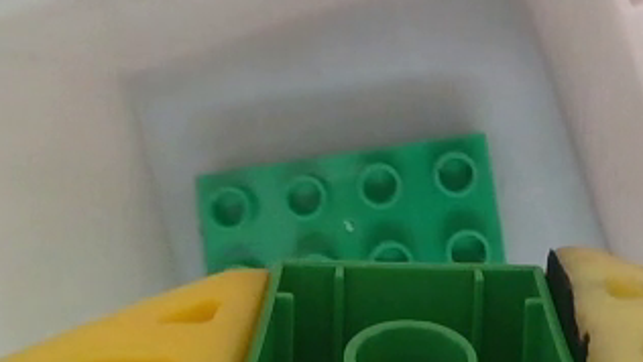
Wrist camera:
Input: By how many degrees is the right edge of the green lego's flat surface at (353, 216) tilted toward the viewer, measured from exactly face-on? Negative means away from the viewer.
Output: 2
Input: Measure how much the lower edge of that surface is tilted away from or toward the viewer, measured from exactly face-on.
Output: 6° away
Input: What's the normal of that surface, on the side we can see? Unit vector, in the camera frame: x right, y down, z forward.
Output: [-0.08, 0.05, -1.00]
